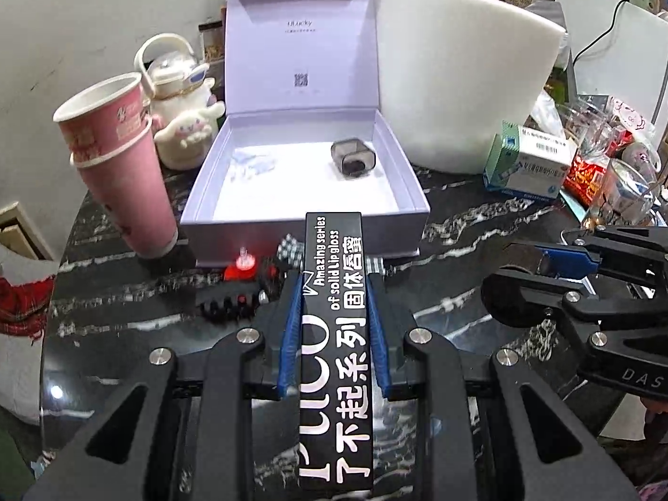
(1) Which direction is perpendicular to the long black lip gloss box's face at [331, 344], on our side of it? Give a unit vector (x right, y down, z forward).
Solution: [0.00, -0.49, -0.87]
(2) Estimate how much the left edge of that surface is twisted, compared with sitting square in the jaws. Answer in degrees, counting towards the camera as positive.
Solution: -1
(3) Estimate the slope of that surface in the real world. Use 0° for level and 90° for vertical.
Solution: 10°
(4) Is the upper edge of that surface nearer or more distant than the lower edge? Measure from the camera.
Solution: more distant
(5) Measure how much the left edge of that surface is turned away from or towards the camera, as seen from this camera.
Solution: 1° away from the camera
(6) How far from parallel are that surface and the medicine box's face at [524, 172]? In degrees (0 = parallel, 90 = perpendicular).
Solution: 80°
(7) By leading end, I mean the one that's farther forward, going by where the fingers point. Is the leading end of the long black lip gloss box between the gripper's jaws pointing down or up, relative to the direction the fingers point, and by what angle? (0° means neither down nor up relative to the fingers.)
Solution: 36° up
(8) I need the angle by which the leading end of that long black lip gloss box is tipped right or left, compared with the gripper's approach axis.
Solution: 3° left
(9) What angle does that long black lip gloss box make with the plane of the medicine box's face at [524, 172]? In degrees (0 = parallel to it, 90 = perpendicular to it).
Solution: 71°
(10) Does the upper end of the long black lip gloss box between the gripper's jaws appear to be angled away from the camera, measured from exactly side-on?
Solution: yep
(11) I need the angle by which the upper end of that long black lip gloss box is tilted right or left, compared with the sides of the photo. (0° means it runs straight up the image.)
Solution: 3° left
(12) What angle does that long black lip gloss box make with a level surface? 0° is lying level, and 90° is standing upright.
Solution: 10°
